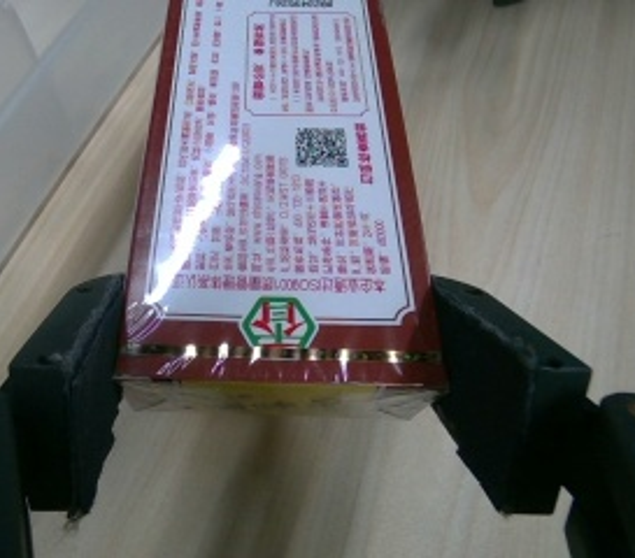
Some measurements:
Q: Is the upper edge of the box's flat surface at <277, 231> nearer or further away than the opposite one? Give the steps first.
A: Normal (right, down, forward): (0.14, -0.41, -0.90)
Result: further away
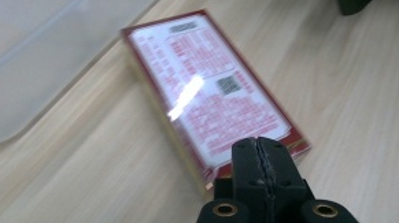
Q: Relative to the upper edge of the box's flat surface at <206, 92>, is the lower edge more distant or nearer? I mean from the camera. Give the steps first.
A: Normal (right, down, forward): (0.05, -0.59, -0.81)
Result: nearer
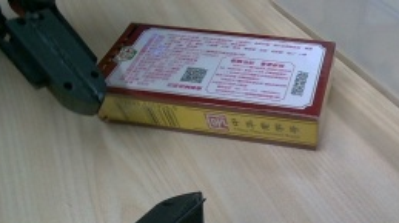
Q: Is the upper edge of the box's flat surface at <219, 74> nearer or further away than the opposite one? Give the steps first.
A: Normal (right, down, forward): (-0.25, -0.70, -0.67)
Result: further away
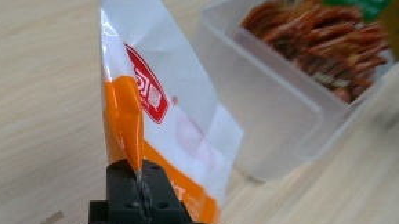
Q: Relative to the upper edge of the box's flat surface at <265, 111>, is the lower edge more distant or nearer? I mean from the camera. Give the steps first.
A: Normal (right, down, forward): (-0.59, 0.41, -0.70)
Result: more distant
